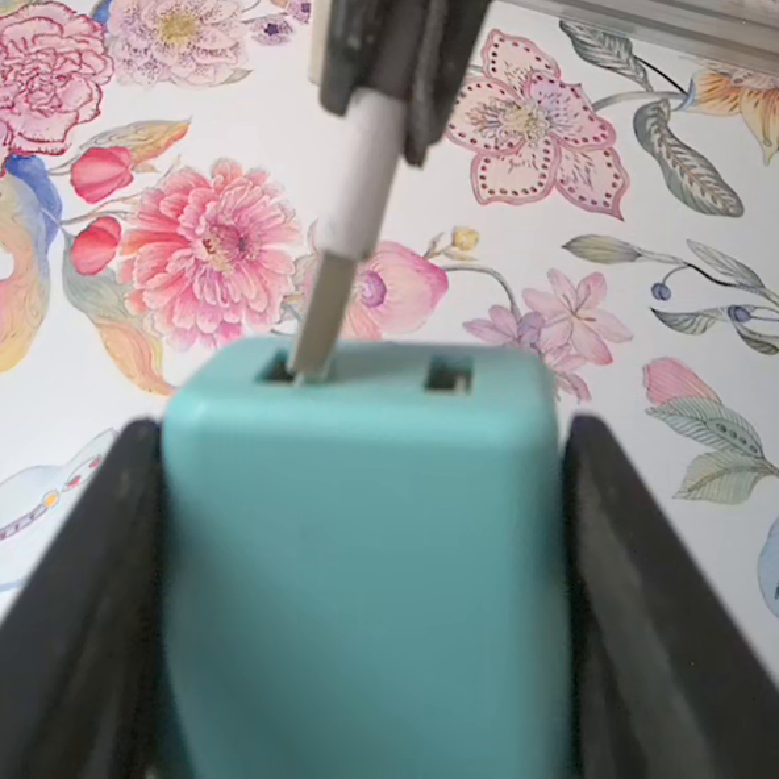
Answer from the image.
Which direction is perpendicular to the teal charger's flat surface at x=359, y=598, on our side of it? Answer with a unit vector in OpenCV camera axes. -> x=-0.04, y=0.37, z=-0.93
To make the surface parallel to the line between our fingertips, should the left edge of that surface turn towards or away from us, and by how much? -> turn it towards us by 4°
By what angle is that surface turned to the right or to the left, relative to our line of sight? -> left by 5°
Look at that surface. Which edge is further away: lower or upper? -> lower
